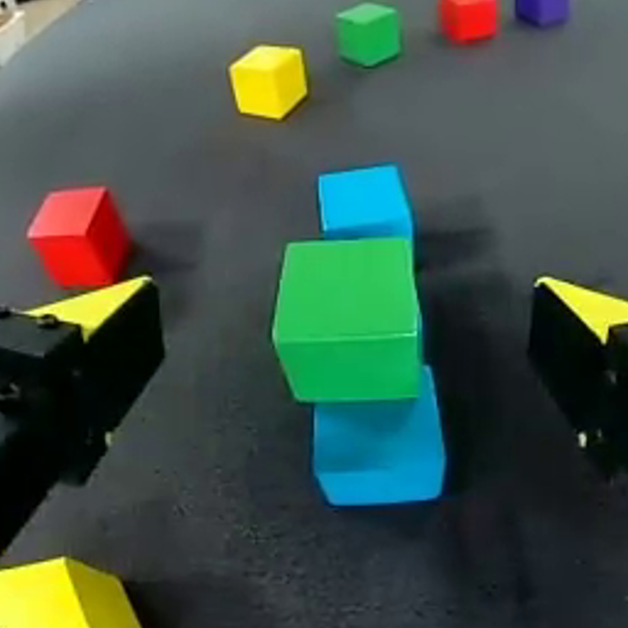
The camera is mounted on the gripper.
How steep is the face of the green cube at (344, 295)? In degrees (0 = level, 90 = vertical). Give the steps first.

Normal (right, down, forward): [-0.15, -0.61, -0.78]
Up: [-0.16, -0.59, -0.79]
Result: 2°

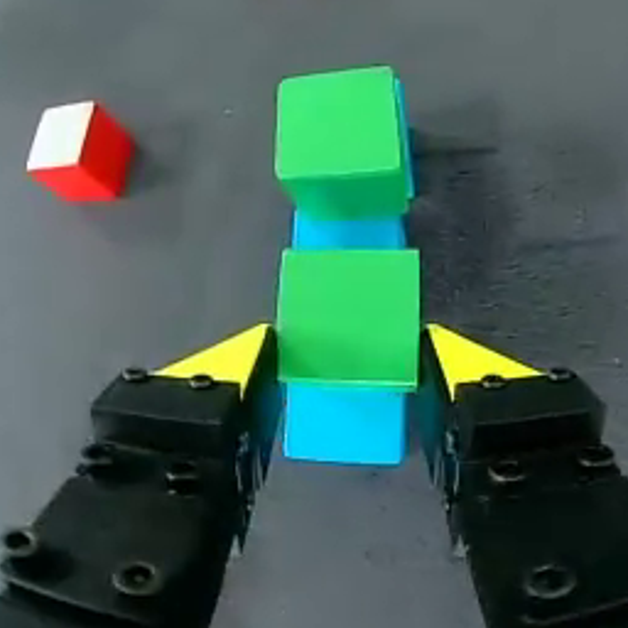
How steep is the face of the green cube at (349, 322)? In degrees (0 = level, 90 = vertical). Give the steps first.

Normal (right, down, forward): [-0.19, -0.19, -0.96]
Up: [-0.26, -0.19, -0.95]
Result: 4°

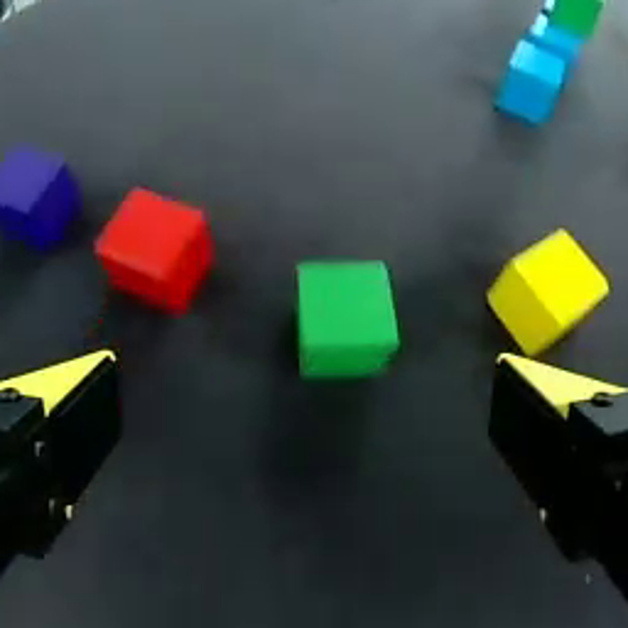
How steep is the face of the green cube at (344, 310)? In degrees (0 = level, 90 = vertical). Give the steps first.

Normal (right, down, forward): [0.05, -0.42, -0.90]
Up: [0.06, -0.43, -0.90]
Result: 1°

